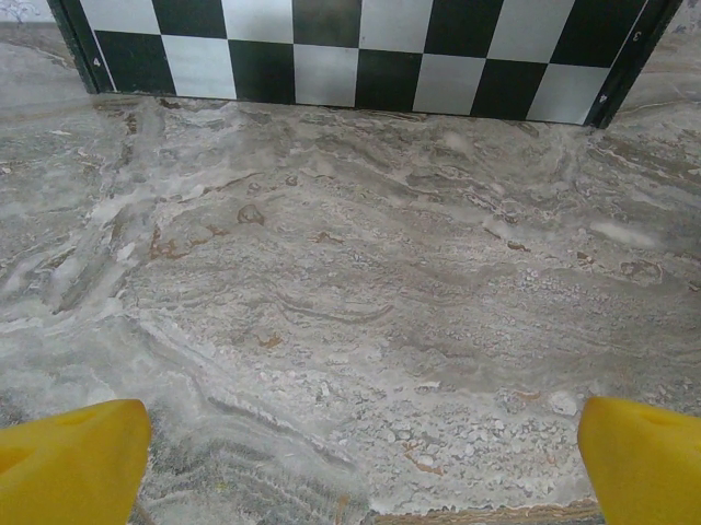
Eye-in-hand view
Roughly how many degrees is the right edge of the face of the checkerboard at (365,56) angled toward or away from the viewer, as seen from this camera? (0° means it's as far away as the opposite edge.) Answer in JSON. {"direction": "none", "degrees": 0}
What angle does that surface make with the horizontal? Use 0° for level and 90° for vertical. 90 degrees.
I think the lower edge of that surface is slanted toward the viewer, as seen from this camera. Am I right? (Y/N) N
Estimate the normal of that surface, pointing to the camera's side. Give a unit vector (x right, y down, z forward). (-0.02, 0.78, -0.63)
